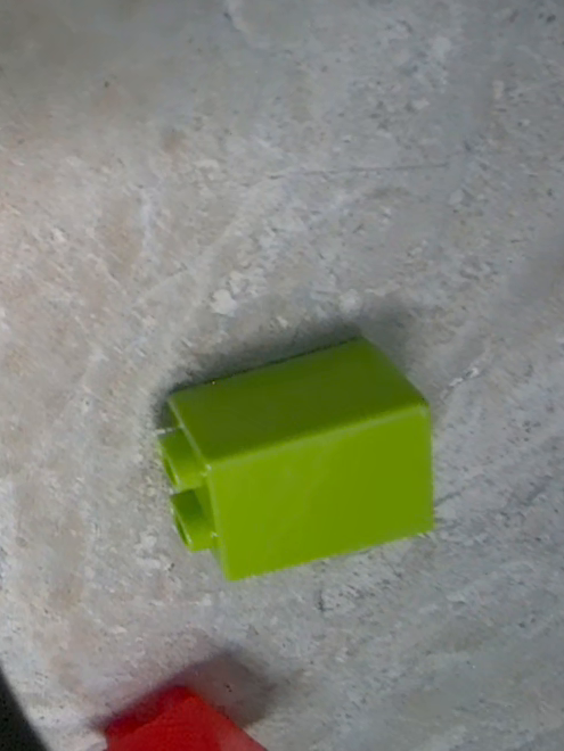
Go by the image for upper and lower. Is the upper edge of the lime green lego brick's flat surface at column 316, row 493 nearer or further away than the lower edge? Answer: nearer
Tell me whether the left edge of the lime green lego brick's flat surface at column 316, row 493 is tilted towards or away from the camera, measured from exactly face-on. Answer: towards
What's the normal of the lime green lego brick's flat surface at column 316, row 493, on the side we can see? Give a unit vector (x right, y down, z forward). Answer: (0.49, 0.62, -0.61)
